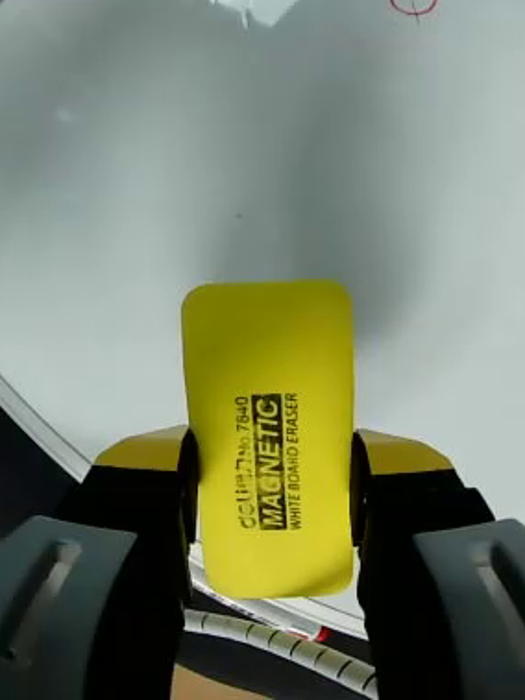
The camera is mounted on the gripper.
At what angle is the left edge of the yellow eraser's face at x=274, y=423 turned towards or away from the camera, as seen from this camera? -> 0°
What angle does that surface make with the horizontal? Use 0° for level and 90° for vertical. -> 8°
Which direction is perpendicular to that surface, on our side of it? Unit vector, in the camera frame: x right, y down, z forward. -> x=-0.03, y=0.00, z=-1.00
